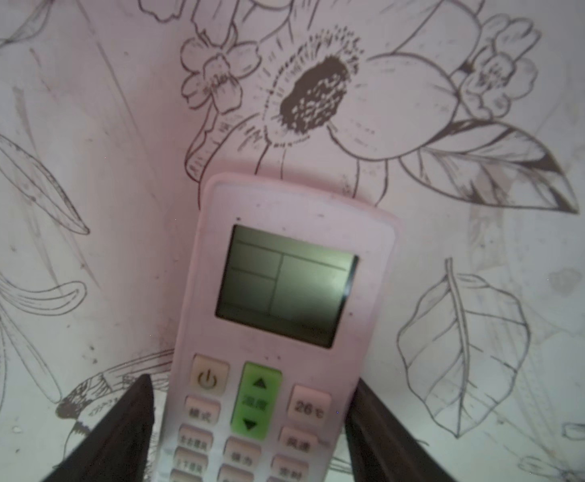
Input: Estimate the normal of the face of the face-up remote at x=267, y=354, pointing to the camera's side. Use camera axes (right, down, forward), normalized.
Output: (0.08, 0.17, -0.98)
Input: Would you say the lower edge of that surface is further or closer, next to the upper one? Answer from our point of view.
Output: further
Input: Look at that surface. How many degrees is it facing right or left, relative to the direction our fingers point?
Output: left by 6°
